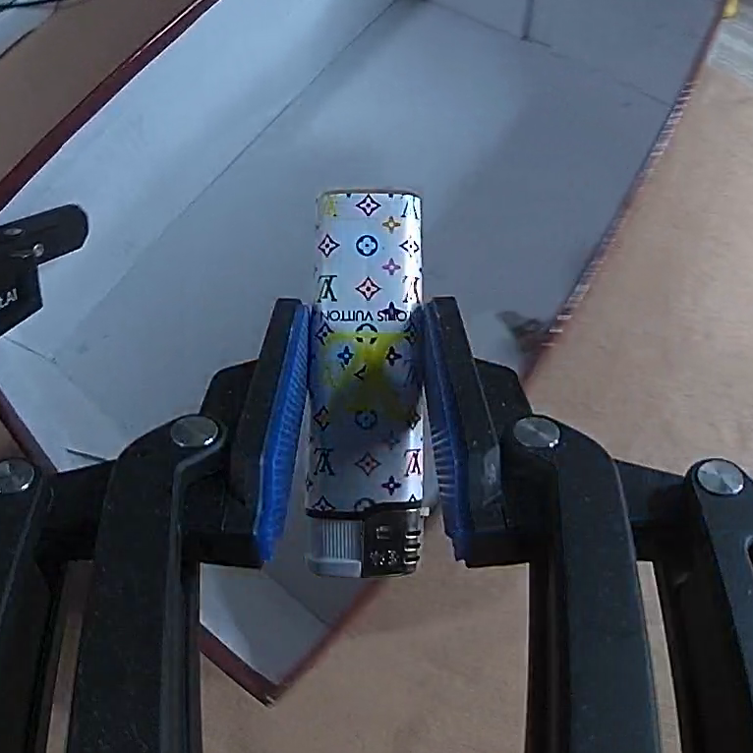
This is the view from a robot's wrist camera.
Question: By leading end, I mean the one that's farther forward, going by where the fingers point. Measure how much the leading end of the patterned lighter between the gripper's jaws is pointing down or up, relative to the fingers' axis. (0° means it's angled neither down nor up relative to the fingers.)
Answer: 53 deg up

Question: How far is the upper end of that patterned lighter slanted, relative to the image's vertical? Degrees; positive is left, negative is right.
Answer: -1

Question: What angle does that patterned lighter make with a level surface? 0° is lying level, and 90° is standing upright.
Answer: 12 deg

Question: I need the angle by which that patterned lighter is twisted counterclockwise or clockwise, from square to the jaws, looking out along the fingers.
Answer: 1 deg clockwise

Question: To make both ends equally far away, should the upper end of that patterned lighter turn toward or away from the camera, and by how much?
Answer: turn it 1 deg toward the camera

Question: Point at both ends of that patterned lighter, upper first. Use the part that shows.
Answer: (368,190) and (362,576)

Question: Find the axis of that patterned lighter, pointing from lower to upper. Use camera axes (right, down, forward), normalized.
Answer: [0.01, -1.00, 0.03]

